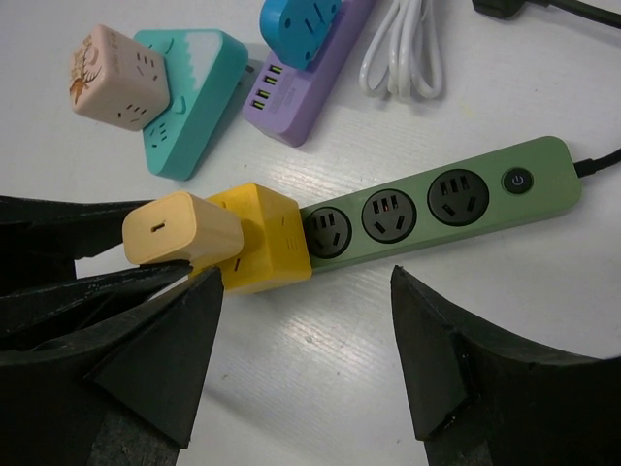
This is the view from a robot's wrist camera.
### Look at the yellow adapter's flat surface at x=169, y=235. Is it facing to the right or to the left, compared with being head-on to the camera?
Left

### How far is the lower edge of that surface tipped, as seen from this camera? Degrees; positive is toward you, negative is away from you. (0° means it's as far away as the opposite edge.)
6

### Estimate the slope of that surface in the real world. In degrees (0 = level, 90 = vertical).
3°

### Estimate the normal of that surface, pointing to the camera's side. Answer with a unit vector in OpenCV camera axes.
(-0.36, -0.08, -0.93)

